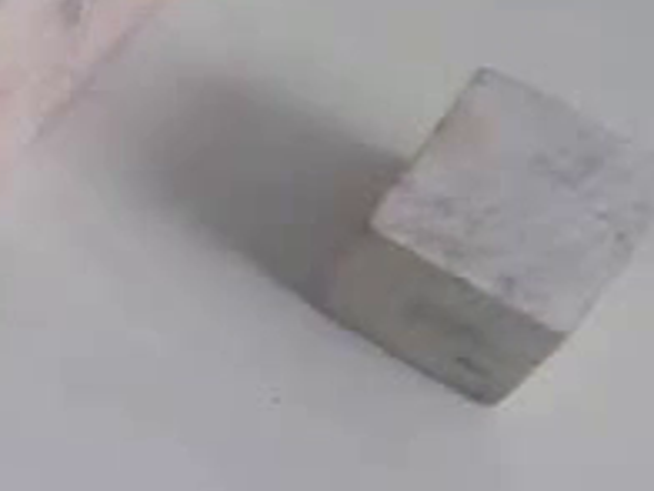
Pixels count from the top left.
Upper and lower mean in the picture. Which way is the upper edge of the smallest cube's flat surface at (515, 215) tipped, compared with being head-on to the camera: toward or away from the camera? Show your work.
Normal (right, down, forward): x=0.20, y=-0.40, z=-0.89
Result: Away
